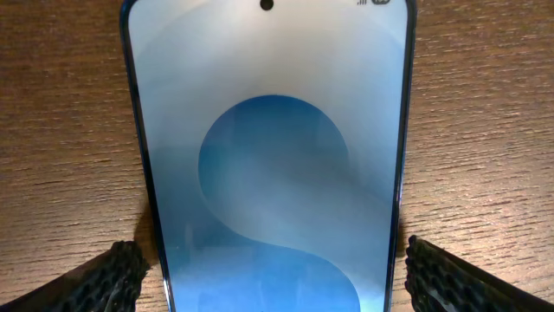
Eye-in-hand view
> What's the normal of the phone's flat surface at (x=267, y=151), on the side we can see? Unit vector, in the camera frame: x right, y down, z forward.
(0.03, 0.25, -0.97)
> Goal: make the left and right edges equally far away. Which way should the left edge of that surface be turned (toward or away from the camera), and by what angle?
0 deg.
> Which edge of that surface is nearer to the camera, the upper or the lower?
The upper edge.
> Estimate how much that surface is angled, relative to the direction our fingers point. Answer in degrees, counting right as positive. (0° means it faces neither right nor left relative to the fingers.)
2
